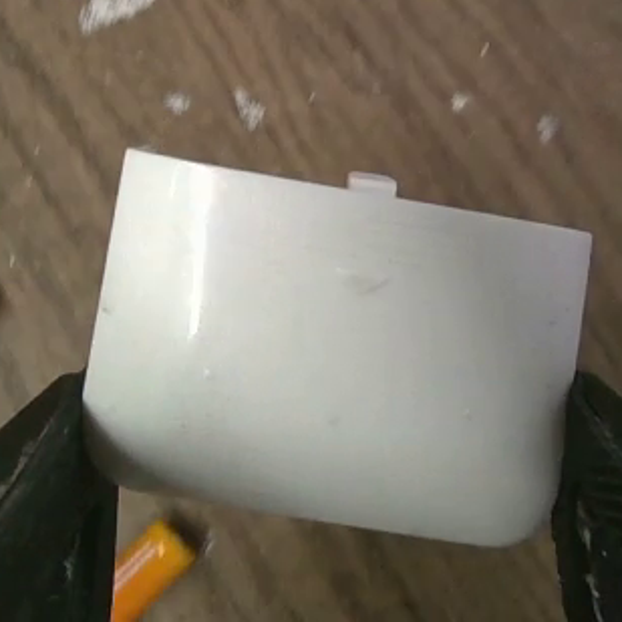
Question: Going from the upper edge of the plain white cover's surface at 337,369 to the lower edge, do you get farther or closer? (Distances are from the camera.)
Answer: Farther.

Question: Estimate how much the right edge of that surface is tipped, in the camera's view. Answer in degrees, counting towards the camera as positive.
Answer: -4

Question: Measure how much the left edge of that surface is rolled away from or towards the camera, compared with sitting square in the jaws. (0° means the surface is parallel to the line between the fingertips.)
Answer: Towards by 6°.

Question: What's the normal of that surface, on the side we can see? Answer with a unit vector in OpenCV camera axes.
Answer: [0.03, 0.13, -0.99]

